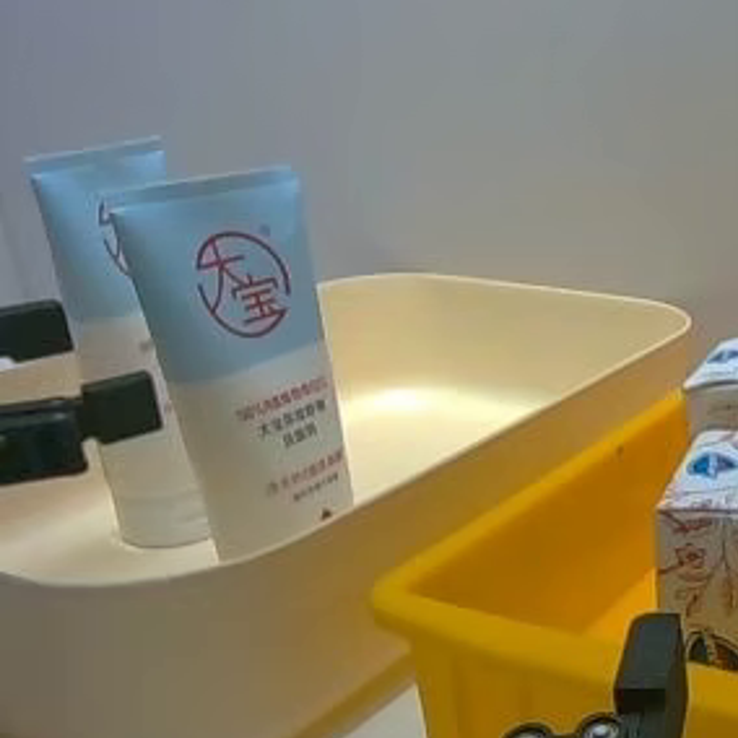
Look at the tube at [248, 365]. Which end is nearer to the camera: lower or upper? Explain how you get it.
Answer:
Ends: upper [205, 173]; lower [289, 546]
Axis, lower to upper (right, down, forward): (-0.13, -0.93, -0.34)
Result: The upper end.
